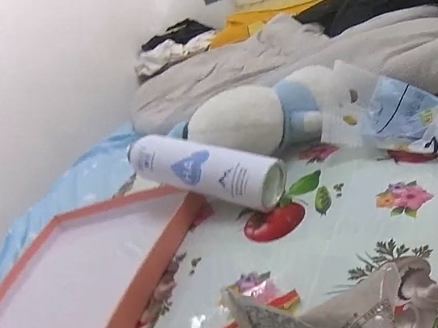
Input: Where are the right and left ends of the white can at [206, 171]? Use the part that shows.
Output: [284, 191] and [128, 152]
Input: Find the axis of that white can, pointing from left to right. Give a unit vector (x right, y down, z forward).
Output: [0.80, 0.20, -0.56]
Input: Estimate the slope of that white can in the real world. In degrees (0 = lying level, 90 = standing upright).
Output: 15 degrees.
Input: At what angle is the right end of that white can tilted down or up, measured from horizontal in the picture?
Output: Down by 14 degrees.
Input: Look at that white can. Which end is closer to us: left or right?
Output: The right end.
